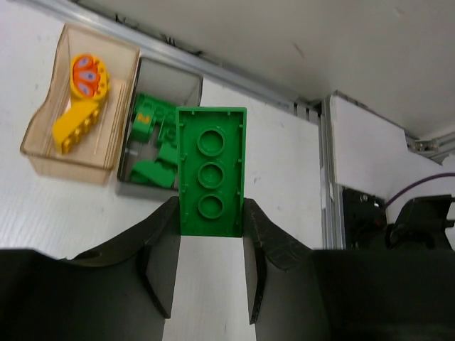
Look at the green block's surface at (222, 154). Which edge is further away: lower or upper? Lower
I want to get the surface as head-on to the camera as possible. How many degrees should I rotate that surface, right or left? Turn it left by 2°
